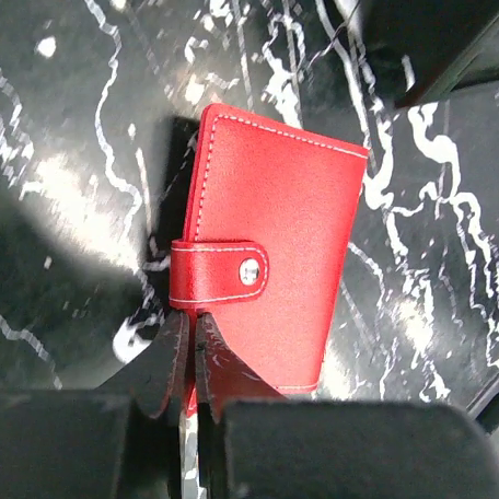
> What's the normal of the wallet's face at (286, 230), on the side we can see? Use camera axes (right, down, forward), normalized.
[0.55, 0.20, -0.81]
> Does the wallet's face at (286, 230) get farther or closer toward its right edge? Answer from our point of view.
Farther
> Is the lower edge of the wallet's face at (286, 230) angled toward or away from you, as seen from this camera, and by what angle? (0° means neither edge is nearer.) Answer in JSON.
{"direction": "away", "degrees": 12}
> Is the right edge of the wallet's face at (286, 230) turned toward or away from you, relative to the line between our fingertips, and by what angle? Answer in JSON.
{"direction": "away", "degrees": 27}
